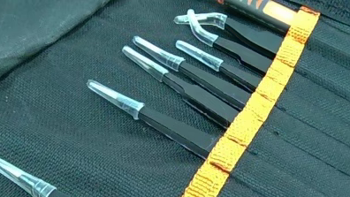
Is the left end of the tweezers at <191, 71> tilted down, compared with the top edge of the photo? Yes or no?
no
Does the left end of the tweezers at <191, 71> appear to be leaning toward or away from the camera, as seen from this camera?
away from the camera
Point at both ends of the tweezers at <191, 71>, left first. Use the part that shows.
<132, 40> and <246, 102>
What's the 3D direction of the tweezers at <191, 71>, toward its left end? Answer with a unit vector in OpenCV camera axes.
x=-0.85, y=-0.46, z=0.26
